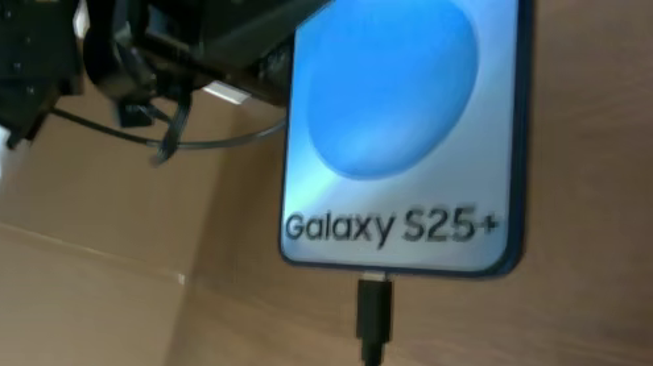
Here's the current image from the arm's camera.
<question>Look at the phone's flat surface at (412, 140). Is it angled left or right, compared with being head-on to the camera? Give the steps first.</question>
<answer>Normal (right, down, forward): [-0.58, -0.20, -0.79]
Result: Left.</answer>
